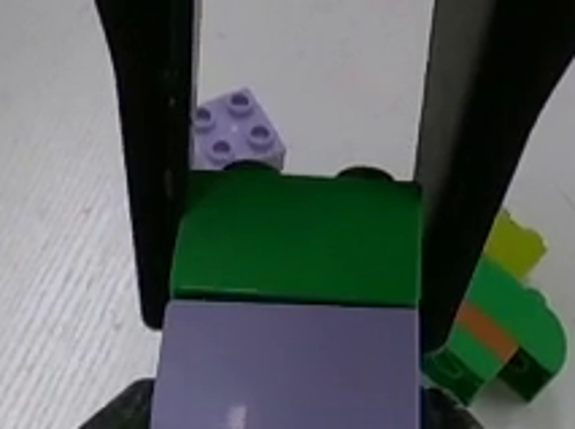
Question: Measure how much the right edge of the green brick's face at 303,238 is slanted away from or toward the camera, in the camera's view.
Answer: 0°

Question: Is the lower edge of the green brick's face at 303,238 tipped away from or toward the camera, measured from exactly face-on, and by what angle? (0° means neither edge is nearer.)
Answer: 34° toward the camera

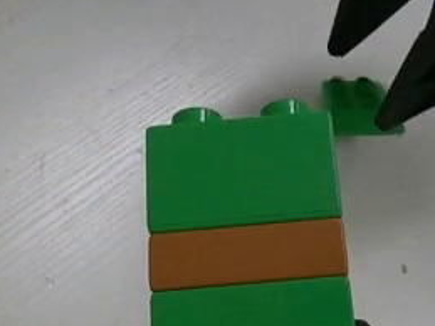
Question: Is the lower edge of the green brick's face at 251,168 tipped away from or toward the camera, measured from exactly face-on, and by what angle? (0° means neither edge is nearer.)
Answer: 22° toward the camera

